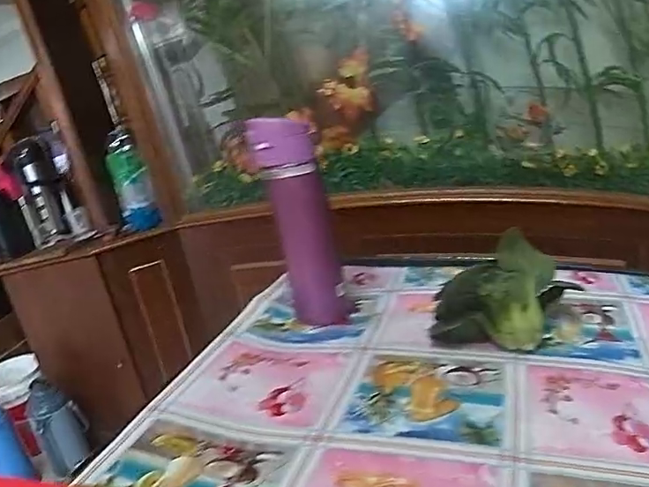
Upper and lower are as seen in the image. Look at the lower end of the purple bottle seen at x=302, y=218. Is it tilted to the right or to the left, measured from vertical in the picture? right
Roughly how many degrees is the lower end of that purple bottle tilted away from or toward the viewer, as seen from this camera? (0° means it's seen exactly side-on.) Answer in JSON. {"direction": "away", "degrees": 12}
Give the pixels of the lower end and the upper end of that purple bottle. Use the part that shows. x=322, y=325 and x=276, y=113
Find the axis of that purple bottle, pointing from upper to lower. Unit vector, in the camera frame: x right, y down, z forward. [0.16, 0.96, 0.25]
